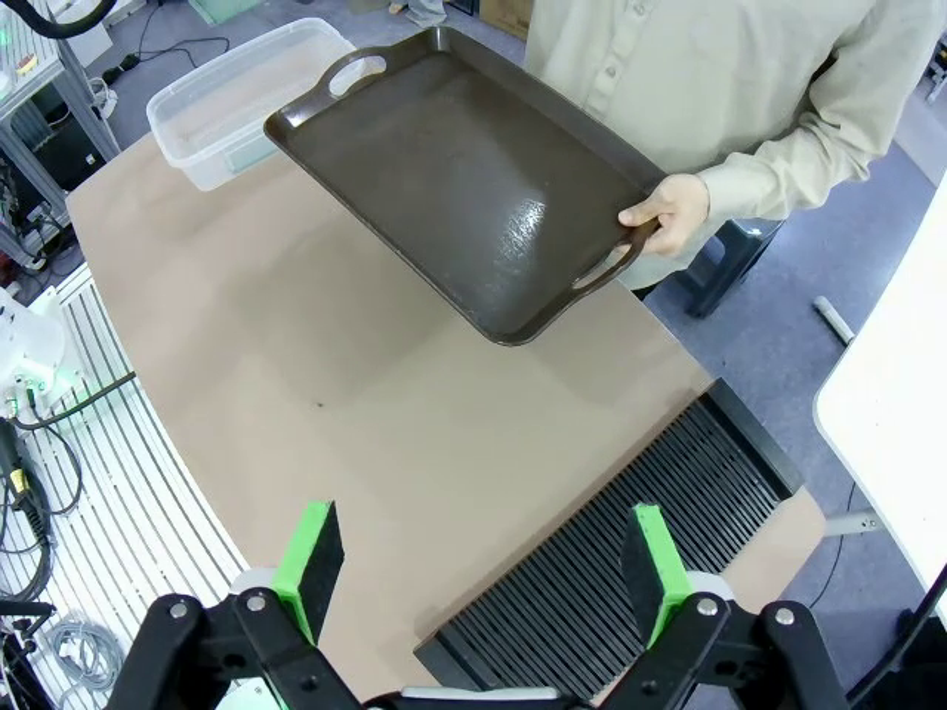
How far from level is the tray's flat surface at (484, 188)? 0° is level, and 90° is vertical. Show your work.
Normal (right, down, forward): (0.09, -0.38, -0.92)
Up: (0.04, -0.34, -0.94)
Result: 4 deg.
